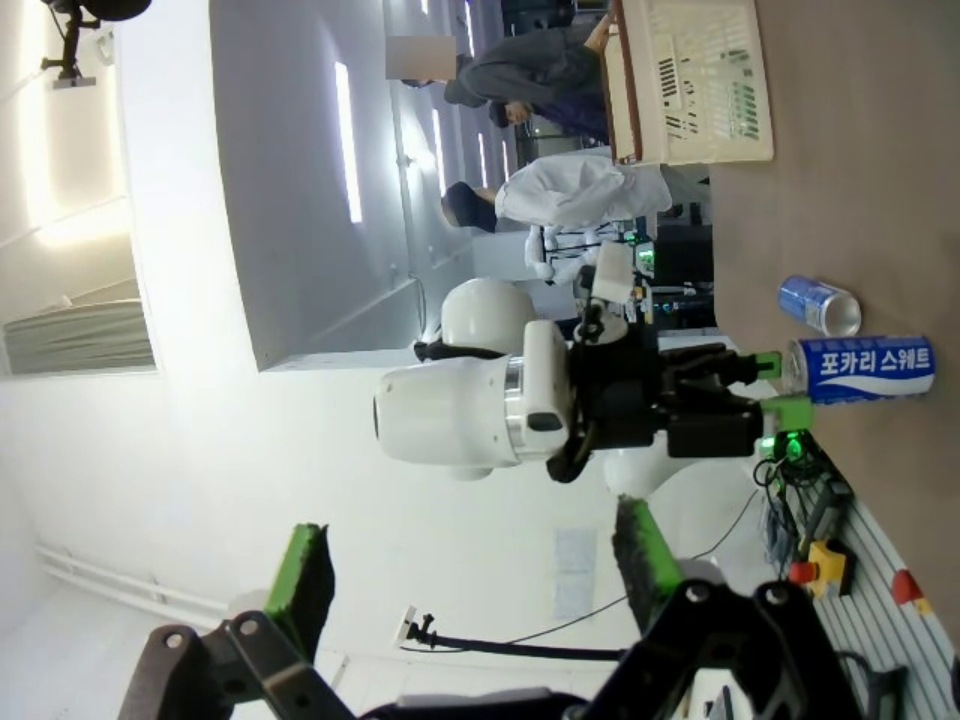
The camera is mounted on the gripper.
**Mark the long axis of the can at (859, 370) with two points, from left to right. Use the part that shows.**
(783, 374) and (934, 365)

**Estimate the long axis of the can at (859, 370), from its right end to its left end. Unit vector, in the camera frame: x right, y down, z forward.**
(-0.98, 0.05, 0.20)

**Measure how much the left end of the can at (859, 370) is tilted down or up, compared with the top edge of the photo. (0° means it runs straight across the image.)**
Down by 3°

